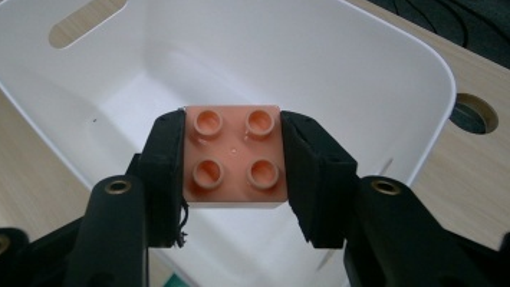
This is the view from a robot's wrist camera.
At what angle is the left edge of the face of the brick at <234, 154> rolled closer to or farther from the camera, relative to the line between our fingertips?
3 deg farther from the camera

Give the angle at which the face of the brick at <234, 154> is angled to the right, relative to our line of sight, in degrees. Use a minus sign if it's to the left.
3

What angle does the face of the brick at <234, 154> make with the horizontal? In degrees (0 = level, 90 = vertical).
4 deg

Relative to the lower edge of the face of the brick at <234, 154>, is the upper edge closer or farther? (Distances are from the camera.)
Farther

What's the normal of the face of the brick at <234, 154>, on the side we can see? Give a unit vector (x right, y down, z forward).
x=0.10, y=-0.38, z=-0.92

